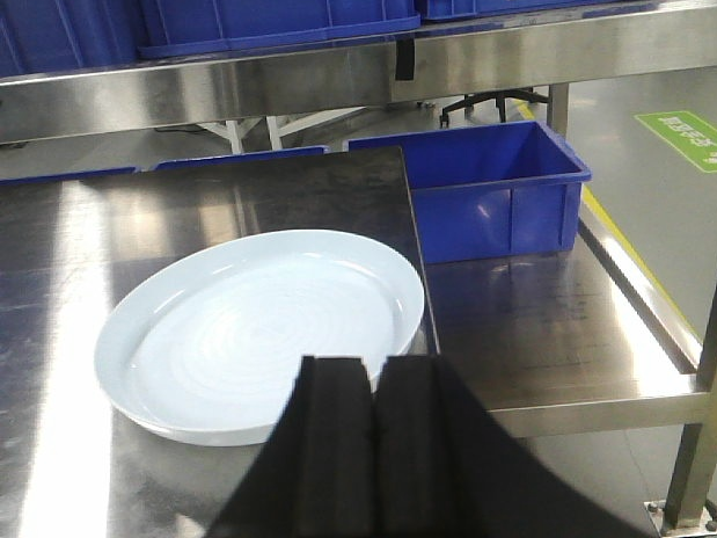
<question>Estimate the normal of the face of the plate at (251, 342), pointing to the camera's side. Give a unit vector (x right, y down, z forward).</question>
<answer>[-0.12, -0.83, -0.54]</answer>
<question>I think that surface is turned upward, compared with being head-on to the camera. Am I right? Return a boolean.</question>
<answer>true</answer>
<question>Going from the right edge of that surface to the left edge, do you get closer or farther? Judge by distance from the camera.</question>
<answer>farther</answer>
